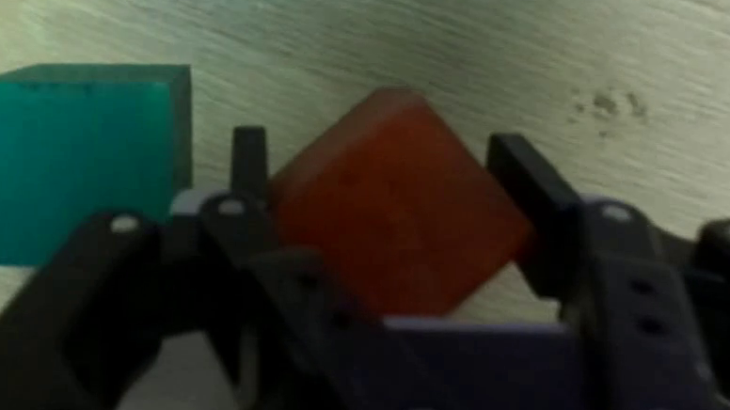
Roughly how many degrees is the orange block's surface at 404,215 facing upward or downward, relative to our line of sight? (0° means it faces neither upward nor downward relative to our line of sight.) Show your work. Normal (right, down, forward): (0.17, -0.10, -0.98)
Result: Upward by 5°.
